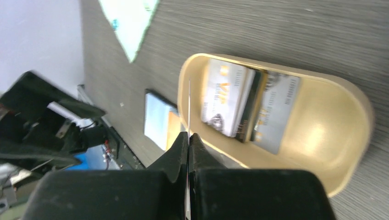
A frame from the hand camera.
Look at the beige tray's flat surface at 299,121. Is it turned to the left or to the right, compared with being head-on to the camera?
to the left
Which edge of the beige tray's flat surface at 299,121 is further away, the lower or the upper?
the lower edge
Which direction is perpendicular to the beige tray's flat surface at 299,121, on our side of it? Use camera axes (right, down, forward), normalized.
(-0.69, 0.19, -0.70)
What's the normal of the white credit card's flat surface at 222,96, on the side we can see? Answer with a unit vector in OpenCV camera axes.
(-0.72, 0.17, -0.67)
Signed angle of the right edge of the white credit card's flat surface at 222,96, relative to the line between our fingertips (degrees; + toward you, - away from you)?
47
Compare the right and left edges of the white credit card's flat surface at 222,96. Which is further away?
the left edge
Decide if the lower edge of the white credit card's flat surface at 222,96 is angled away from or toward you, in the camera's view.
away from me
